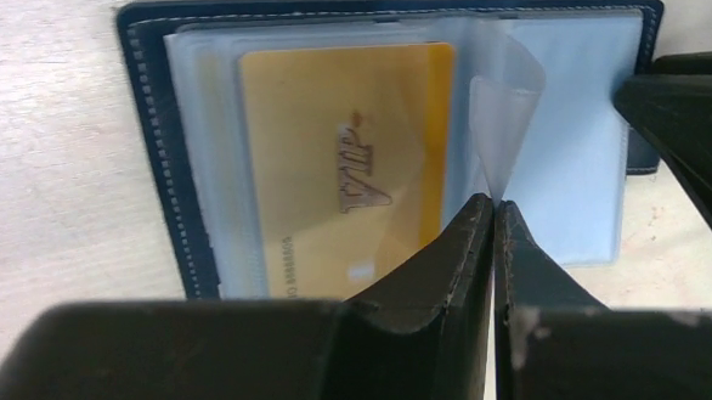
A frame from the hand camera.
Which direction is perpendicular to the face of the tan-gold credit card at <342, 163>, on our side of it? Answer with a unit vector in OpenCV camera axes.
(0.15, 0.49, -0.86)
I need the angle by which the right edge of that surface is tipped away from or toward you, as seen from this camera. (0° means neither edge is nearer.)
8° away from me.
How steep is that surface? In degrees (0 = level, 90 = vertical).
5°.
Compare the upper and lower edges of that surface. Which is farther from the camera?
The lower edge.
